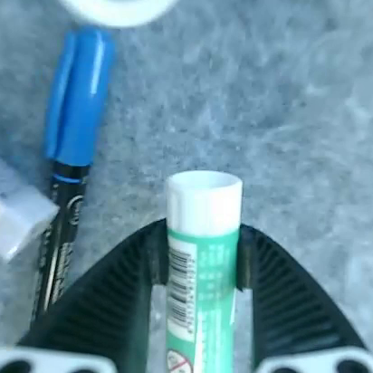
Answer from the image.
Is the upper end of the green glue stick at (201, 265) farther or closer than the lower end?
Closer

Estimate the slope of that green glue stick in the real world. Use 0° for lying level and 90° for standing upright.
8 degrees

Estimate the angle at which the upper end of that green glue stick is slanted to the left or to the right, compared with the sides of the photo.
0 degrees

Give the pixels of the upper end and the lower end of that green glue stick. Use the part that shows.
(200, 171) and (201, 372)

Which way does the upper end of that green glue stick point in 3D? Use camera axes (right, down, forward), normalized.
[-0.01, -0.98, -0.22]

